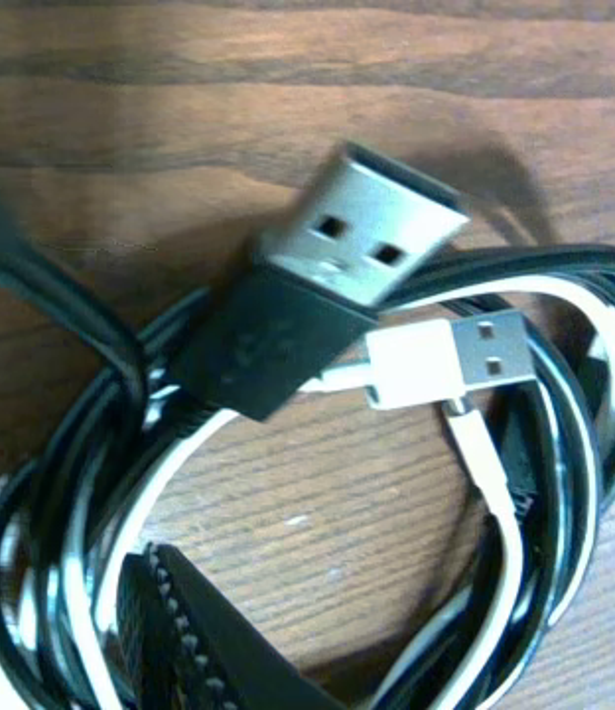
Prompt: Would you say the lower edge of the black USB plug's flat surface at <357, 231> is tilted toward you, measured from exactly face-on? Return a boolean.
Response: false

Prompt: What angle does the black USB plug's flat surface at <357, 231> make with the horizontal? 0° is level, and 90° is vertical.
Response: 42 degrees

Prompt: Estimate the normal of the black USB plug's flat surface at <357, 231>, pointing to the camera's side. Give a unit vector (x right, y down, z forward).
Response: [-0.04, 0.55, -0.83]

